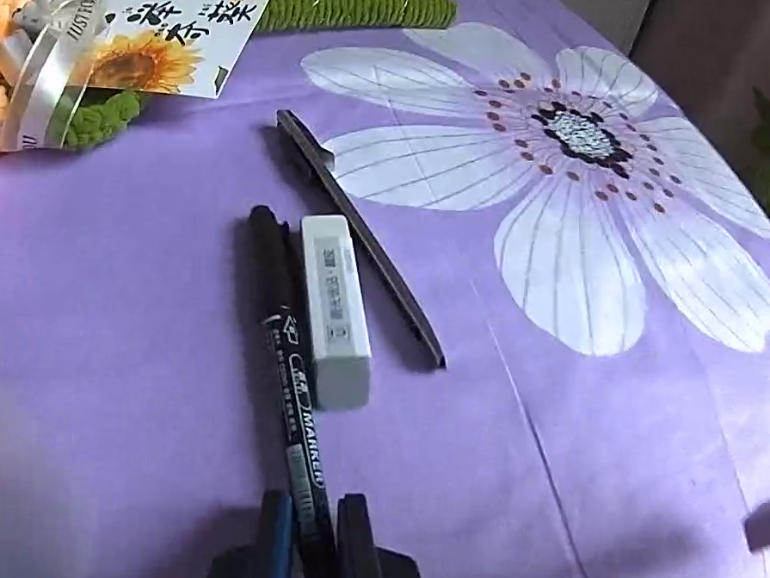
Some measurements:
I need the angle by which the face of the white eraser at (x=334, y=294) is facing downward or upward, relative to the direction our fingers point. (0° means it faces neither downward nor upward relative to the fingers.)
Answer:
43° upward.
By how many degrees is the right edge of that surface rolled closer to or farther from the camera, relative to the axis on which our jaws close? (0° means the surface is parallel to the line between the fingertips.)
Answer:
1° farther from the camera.
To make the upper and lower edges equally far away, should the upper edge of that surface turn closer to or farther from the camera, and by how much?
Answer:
Turn it 37° closer to the camera.
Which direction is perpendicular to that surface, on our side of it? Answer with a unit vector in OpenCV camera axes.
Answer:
(0.13, -0.61, -0.78)
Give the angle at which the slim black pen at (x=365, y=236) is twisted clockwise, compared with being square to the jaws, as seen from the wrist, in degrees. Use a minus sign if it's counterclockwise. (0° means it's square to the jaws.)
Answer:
-30
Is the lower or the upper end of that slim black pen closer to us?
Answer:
The lower end.
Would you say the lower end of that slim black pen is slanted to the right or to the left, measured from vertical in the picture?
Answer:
To the right.
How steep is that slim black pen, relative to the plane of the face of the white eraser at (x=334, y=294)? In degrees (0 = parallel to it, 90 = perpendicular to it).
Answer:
2°.
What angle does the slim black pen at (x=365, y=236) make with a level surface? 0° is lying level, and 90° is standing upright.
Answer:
1°.
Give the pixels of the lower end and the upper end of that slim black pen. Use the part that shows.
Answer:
(x=445, y=368) and (x=281, y=109)
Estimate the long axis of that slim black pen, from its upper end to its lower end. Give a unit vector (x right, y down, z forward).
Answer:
(0.45, 0.76, -0.47)
